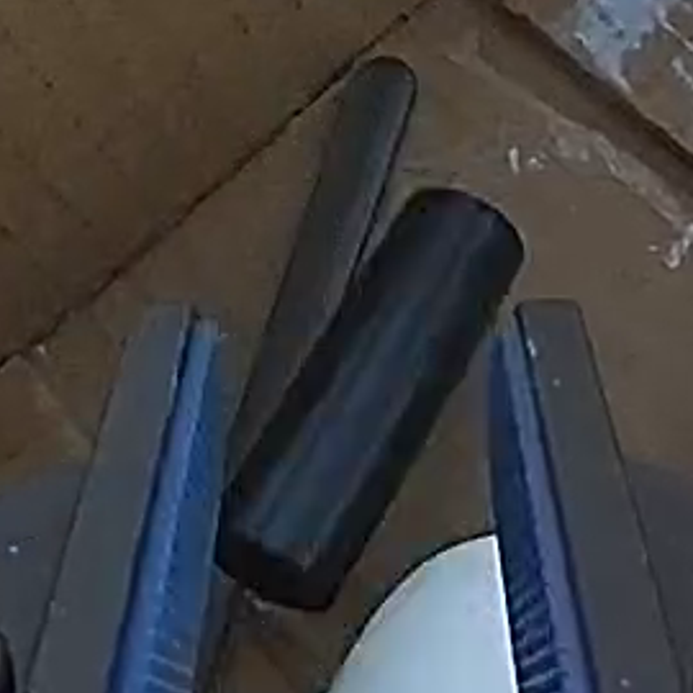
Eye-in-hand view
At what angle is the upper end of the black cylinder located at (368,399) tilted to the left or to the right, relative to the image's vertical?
right by 30 deg
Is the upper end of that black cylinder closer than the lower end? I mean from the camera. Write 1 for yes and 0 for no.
0
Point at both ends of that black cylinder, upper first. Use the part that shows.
(482,203) and (252,594)
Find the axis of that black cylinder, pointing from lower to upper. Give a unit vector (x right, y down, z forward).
[0.49, -0.83, 0.25]
